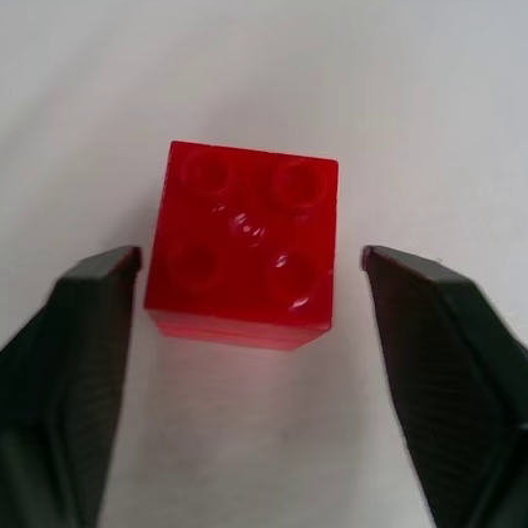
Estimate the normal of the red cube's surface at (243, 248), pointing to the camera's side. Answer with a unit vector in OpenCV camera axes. (0.13, -0.19, -0.97)
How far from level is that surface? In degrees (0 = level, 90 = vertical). 8°
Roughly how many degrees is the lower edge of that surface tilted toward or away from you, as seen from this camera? toward me by 13°
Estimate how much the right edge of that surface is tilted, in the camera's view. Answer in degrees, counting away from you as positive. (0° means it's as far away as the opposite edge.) 5
